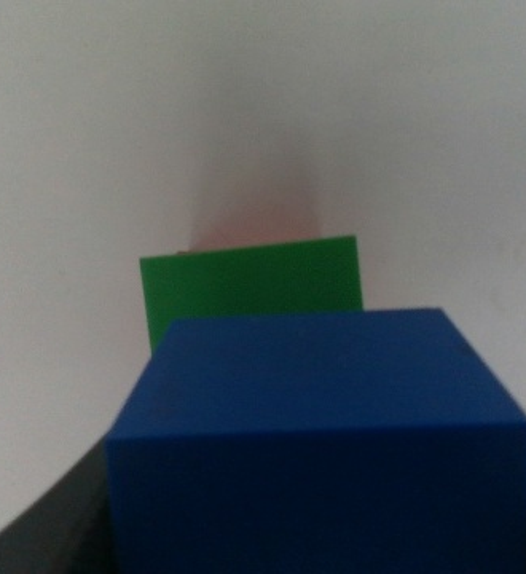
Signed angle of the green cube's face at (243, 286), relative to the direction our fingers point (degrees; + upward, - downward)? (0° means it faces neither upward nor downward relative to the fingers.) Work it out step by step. Normal (right, down, forward): (-0.01, 0.04, -1.00)
Fingers: (0.02, -0.37, 0.93)
Result: 19
